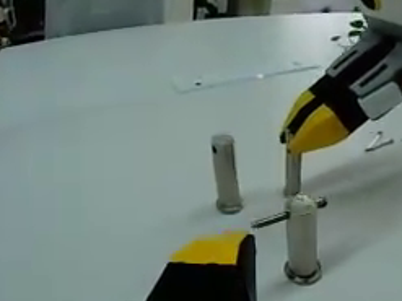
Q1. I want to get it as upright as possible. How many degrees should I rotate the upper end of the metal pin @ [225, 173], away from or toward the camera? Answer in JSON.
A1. {"turn": "none", "degrees": 0}

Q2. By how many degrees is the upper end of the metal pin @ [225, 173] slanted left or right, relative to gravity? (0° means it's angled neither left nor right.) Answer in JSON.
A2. {"direction": "none", "degrees": 0}

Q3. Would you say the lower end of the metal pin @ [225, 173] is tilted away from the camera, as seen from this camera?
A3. Yes

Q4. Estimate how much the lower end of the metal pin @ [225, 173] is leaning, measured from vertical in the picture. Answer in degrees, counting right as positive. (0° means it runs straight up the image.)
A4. 7

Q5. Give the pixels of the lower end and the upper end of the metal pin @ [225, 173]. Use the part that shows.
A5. [231, 212] and [221, 134]

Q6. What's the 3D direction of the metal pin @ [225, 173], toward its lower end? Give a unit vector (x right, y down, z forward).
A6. x=0.10, y=0.86, z=0.49

